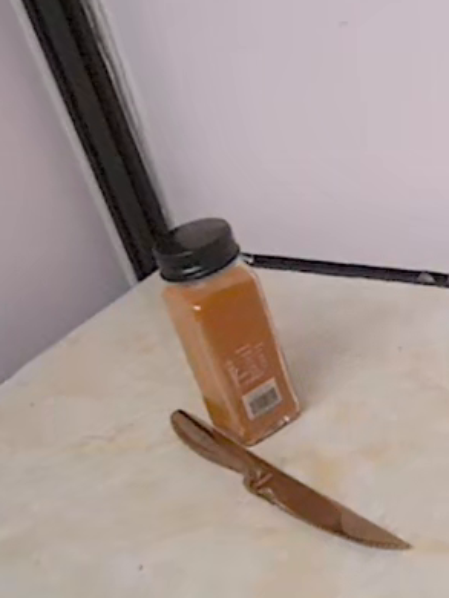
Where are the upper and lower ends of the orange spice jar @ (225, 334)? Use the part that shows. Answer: (186, 221) and (263, 440)
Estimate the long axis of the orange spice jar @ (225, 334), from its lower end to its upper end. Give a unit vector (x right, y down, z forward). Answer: [-0.31, -0.91, -0.29]
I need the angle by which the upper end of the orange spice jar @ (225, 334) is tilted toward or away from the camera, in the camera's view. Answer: 18° toward the camera
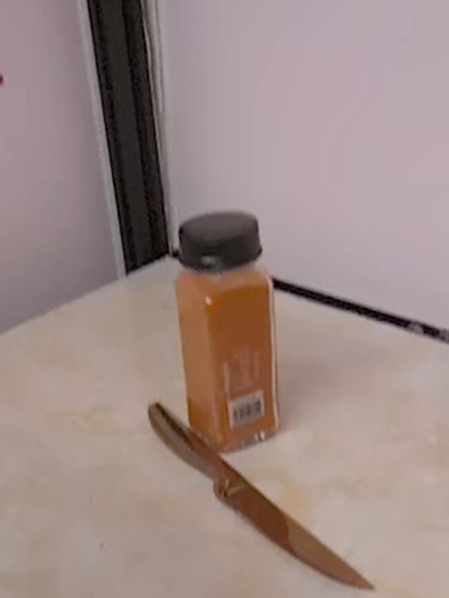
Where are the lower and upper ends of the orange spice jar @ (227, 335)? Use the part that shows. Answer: (235, 449) and (217, 212)
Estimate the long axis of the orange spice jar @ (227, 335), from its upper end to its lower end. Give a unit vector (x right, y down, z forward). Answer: [0.08, 0.96, 0.28]
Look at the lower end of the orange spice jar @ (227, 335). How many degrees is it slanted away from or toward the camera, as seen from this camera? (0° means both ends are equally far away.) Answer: 18° away from the camera
